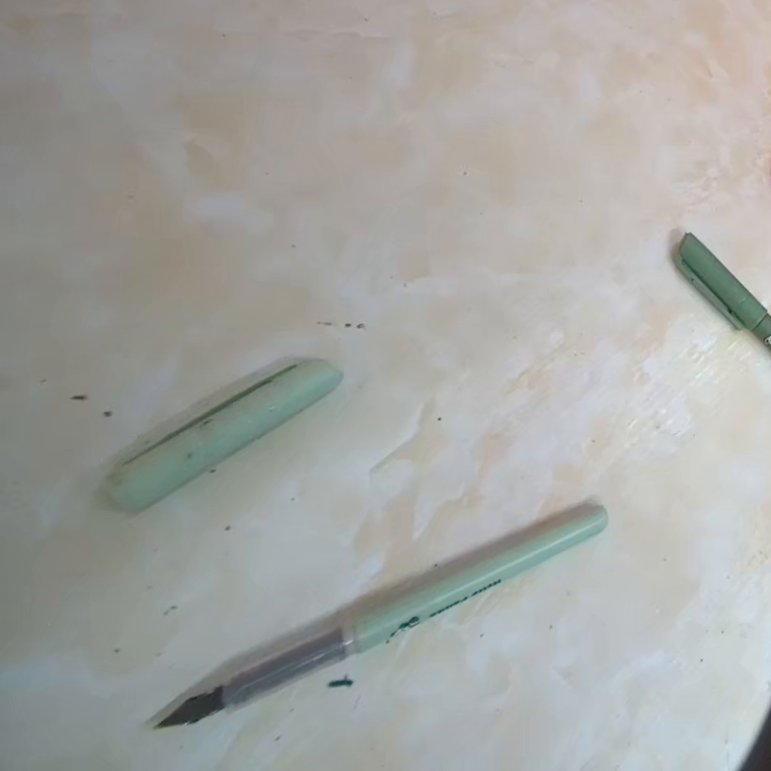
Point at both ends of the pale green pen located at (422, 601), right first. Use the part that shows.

(605, 512) and (157, 728)

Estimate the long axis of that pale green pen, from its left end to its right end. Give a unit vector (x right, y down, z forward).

x=0.97, y=-0.24, z=0.04

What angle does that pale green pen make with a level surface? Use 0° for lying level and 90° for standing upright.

0°.

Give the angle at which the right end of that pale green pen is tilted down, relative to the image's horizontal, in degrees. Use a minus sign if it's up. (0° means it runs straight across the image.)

-26

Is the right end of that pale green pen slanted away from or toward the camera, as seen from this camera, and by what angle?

Away by 2°.

